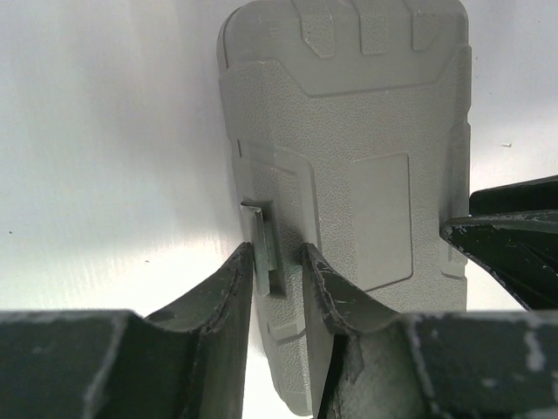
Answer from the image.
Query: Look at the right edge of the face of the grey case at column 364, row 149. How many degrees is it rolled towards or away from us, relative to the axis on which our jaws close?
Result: Away by 19°
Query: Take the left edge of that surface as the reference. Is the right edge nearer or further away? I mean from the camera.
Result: Further away
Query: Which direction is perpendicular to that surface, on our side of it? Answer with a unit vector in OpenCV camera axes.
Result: x=0.32, y=0.20, z=-0.93
